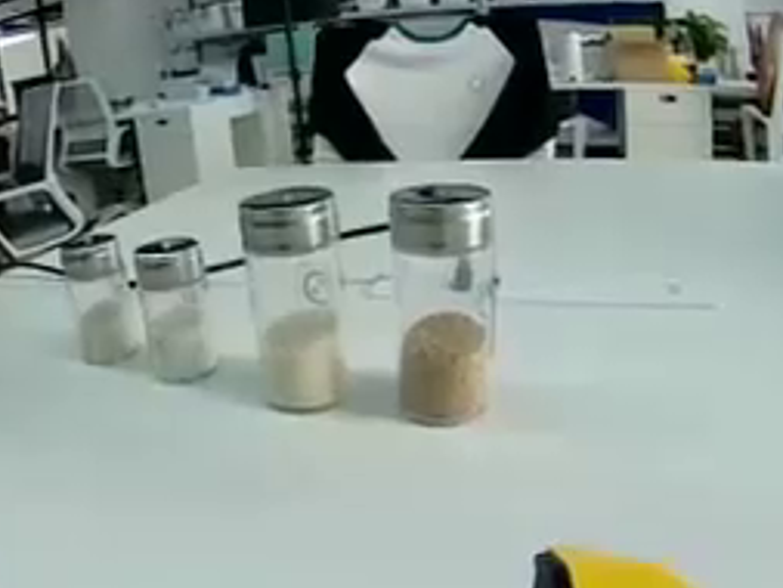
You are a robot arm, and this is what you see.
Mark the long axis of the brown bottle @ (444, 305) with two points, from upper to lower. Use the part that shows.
(440, 185) and (444, 425)
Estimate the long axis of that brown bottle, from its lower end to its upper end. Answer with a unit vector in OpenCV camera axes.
x=-0.05, y=-0.94, z=-0.33
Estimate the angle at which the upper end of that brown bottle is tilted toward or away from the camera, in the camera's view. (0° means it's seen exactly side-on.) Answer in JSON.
{"direction": "toward", "degrees": 21}
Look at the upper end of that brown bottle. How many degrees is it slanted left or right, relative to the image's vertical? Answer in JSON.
{"direction": "left", "degrees": 1}
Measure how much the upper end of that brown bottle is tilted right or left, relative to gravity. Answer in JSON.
{"direction": "none", "degrees": 0}
